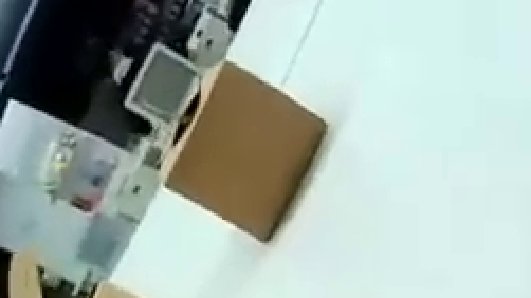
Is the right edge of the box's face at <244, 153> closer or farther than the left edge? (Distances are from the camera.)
farther
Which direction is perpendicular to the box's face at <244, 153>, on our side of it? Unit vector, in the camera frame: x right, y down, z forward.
[0.28, 0.07, -0.96]
